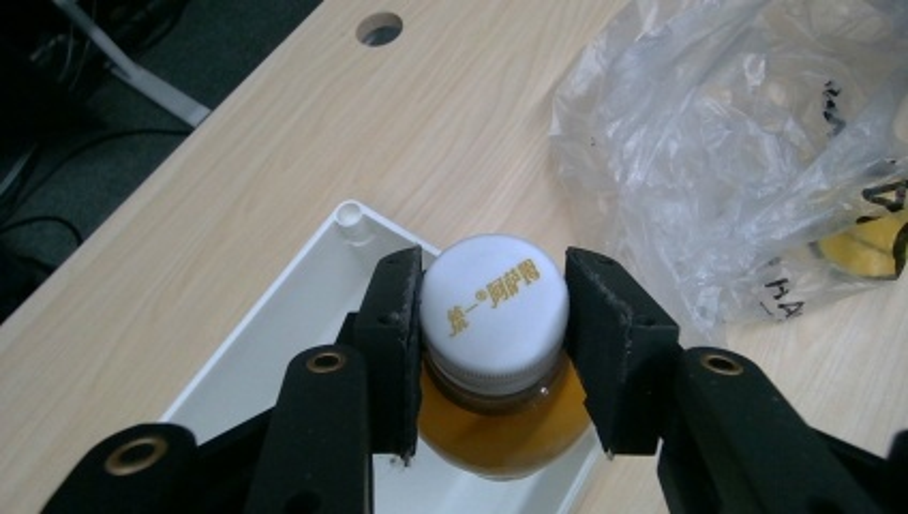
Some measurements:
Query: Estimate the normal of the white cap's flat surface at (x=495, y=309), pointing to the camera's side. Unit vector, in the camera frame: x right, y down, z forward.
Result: [-0.06, -0.49, -0.87]
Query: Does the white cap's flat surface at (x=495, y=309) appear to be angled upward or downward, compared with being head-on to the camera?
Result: Up
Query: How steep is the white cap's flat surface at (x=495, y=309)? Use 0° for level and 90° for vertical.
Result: 7°
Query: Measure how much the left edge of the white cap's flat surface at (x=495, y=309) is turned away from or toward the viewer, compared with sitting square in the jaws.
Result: 3° away
